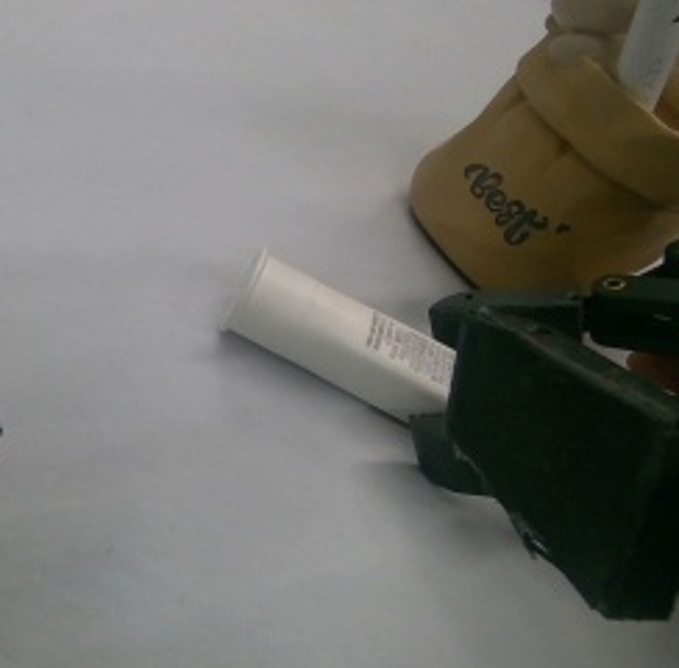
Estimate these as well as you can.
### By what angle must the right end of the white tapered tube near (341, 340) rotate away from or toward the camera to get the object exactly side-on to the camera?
turn it 15 degrees toward the camera

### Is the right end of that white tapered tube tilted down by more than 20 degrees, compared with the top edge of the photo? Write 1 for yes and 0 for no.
1

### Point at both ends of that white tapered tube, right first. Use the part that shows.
(449, 398) and (242, 287)

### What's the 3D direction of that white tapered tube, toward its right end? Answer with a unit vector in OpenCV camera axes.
[0.85, 0.47, 0.24]

